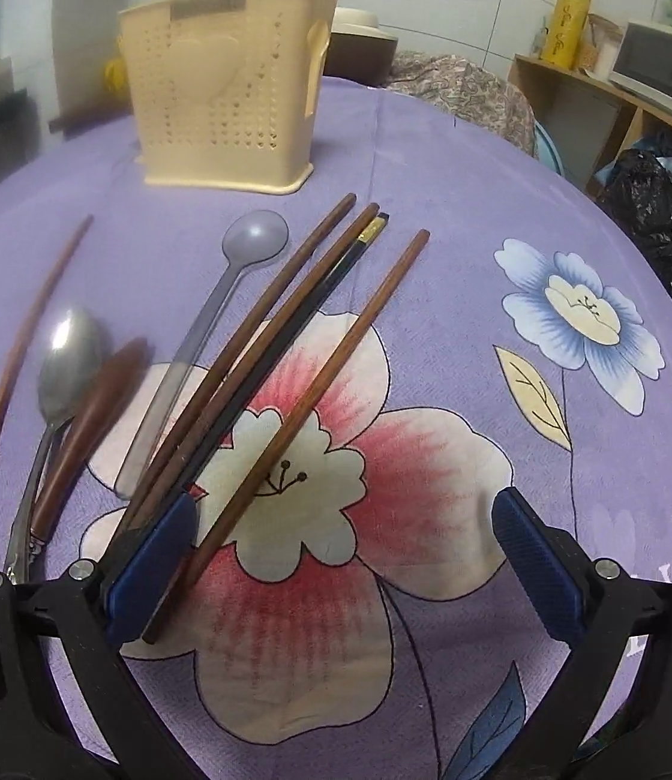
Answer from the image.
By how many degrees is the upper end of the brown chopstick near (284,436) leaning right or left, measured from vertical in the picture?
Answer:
Right by 34°
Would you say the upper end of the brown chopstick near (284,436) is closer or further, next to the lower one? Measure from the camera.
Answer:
Further
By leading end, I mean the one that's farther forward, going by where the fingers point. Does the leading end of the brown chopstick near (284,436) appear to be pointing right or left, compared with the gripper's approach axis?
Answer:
Right
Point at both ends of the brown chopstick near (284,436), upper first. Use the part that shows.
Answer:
(428,232) and (147,641)
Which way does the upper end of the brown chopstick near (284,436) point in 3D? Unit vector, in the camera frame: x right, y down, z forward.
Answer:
[0.47, -0.72, 0.51]
